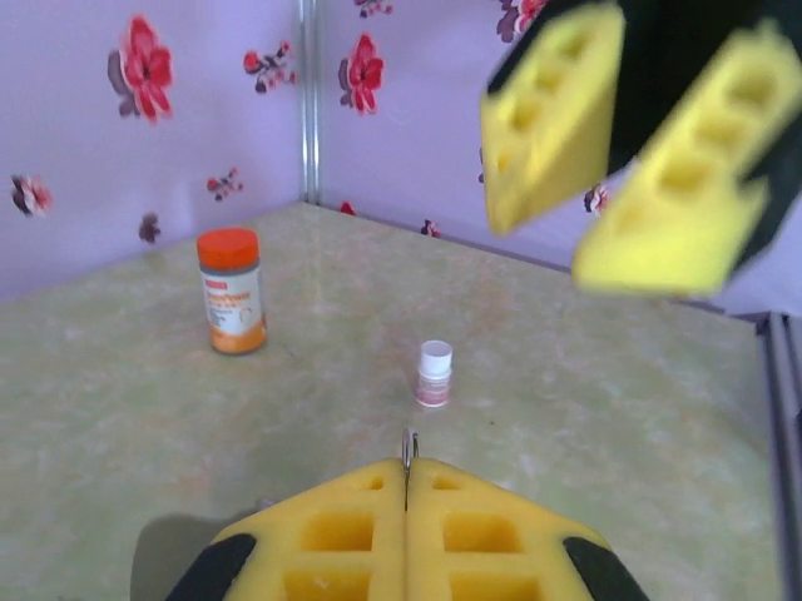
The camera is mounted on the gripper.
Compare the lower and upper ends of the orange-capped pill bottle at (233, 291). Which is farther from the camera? The lower end.
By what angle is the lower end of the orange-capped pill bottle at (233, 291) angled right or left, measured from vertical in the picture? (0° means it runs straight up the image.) Right by 7°.
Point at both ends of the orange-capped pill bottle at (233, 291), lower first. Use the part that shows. (241, 353) and (226, 229)
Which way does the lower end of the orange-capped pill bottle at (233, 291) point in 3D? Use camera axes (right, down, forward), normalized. [-0.05, 0.89, 0.46]
